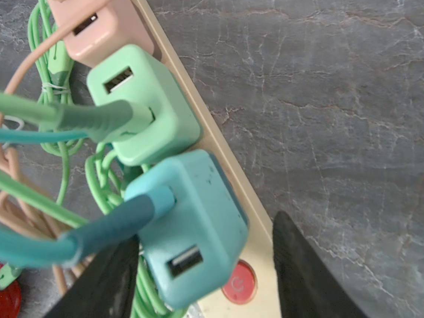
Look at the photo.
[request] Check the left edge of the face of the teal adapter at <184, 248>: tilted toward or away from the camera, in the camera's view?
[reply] Away
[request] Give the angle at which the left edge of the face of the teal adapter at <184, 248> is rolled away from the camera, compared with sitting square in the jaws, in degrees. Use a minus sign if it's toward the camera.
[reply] 7
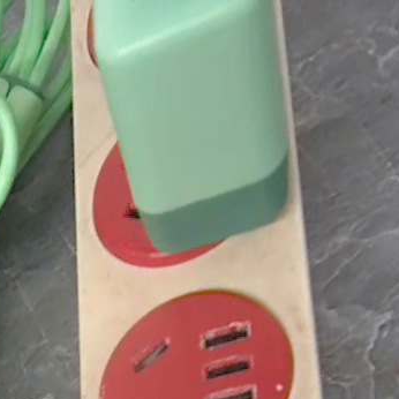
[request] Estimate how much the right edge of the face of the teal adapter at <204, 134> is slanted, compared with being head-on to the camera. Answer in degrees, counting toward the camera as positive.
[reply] -8
